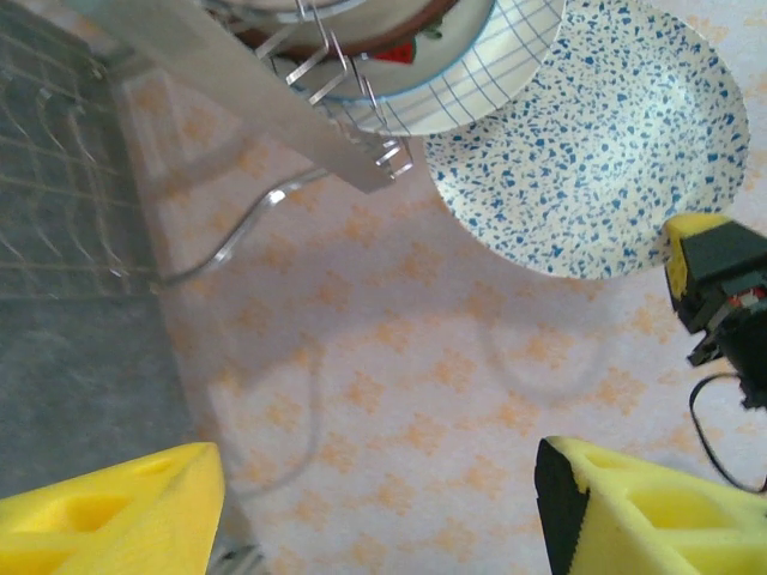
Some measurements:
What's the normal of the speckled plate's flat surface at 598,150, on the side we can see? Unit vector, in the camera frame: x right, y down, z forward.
x=-0.09, y=-0.16, z=-0.98
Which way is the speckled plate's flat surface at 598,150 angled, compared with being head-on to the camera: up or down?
up
